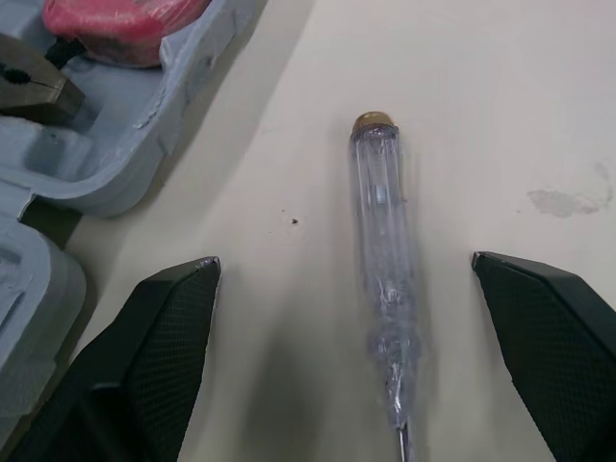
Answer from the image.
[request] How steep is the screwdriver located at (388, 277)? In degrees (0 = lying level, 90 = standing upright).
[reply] 4 degrees.
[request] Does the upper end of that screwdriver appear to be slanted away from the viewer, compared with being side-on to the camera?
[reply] Yes.
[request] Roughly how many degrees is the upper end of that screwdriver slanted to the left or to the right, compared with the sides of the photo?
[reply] Left by 6 degrees.
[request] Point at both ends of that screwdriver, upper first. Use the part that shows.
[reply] (370, 112) and (406, 461)
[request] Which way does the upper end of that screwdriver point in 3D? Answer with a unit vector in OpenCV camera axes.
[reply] (-0.04, -0.95, 0.32)
